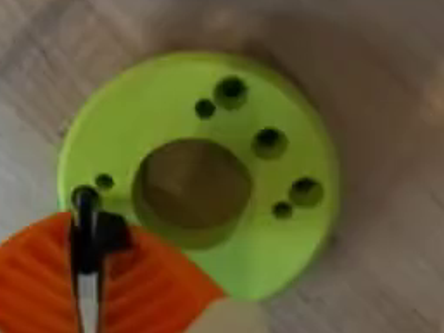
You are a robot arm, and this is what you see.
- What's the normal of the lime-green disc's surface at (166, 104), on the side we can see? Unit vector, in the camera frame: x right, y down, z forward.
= [0.02, 0.26, -0.97]
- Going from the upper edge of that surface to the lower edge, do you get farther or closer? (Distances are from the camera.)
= Farther.
